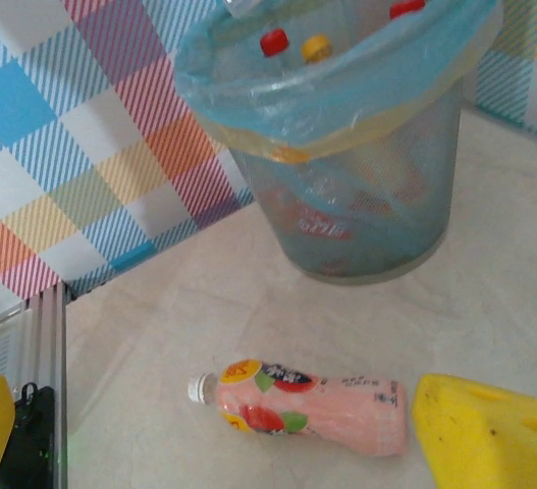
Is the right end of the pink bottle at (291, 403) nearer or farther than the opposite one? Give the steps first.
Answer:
Ends: right (406, 427); left (189, 381)
Axis, left to right (right, down, forward): [0.94, 0.03, -0.33]
Result: Nearer.
